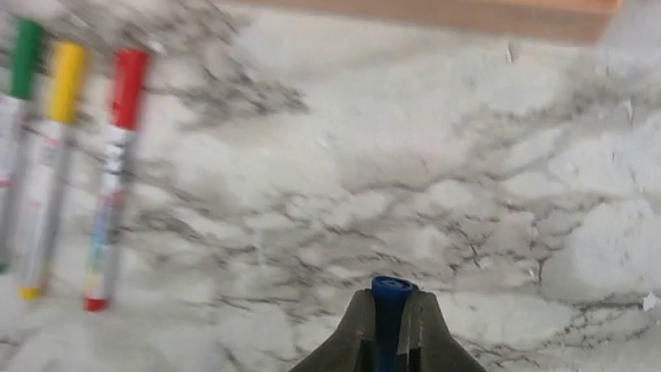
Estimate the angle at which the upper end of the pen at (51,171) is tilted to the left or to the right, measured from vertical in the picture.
Right by 9°
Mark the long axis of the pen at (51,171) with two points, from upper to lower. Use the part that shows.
(72,43) and (30,299)
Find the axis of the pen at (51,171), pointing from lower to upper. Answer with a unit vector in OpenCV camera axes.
x=0.23, y=-0.97, z=-0.06
